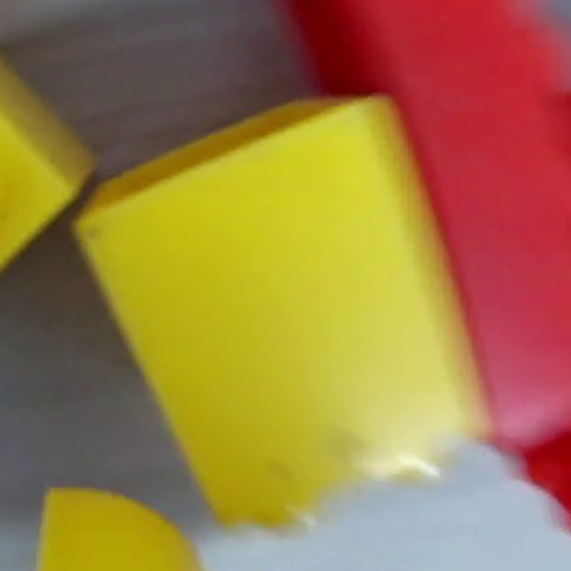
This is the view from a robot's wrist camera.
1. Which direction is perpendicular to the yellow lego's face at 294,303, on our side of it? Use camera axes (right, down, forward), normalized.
[0.20, 0.22, -0.95]
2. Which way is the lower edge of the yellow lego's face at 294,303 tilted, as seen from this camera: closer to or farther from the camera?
Farther from the camera.
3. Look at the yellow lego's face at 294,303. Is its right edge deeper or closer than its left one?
Deeper.
